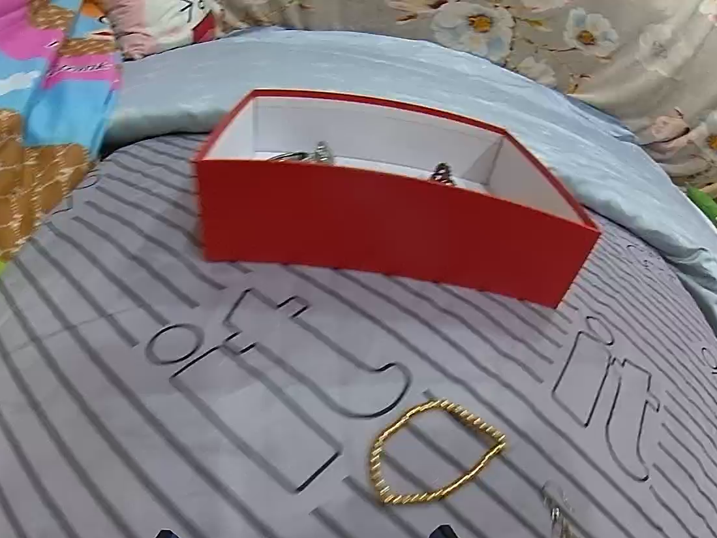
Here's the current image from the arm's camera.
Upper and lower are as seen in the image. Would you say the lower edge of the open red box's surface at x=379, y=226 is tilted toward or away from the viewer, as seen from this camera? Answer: away from the viewer
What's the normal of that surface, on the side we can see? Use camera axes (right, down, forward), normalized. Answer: (0.02, 0.63, -0.78)
